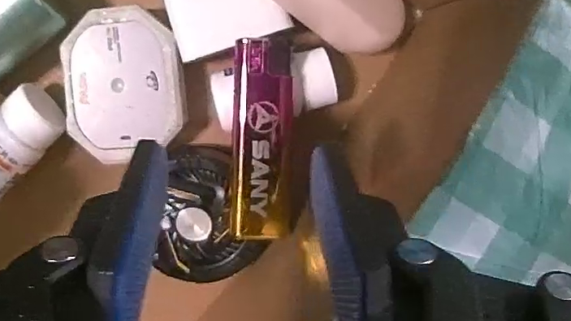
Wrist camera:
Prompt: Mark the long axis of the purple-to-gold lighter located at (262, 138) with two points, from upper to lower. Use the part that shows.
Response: (266, 36) and (257, 239)

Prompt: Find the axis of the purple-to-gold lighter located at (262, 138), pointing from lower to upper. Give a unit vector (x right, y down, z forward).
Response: [0.04, -0.99, -0.15]

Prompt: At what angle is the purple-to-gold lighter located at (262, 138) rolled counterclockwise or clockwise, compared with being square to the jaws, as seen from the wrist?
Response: clockwise by 2°

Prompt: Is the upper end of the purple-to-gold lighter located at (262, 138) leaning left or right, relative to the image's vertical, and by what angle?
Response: right by 3°

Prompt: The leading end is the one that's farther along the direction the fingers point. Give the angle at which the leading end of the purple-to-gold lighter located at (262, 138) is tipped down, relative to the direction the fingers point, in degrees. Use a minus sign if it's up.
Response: -70

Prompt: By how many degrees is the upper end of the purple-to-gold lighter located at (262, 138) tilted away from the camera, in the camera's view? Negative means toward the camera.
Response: -7

